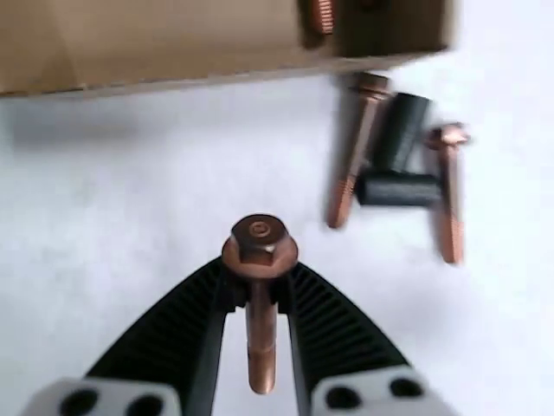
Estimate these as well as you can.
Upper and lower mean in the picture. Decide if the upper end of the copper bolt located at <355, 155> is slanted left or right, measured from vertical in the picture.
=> Right.
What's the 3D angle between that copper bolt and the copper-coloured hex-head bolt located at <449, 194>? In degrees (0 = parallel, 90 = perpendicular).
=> 25 degrees.
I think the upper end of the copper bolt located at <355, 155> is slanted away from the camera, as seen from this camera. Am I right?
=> No.
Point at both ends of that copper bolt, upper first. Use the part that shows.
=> <380, 75> and <333, 228>
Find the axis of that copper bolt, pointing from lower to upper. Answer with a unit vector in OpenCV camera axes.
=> x=0.22, y=-0.91, z=-0.36
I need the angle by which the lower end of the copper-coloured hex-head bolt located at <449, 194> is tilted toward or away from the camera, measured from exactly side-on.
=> 24 degrees away.
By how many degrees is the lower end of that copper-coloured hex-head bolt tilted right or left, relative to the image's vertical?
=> 3 degrees right.
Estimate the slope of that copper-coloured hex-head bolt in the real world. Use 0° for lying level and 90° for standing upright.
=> 7 degrees.
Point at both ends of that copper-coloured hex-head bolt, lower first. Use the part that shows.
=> <453, 263> and <446, 124>
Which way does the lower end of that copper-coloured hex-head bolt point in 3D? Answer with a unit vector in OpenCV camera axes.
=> x=0.21, y=0.90, z=0.37
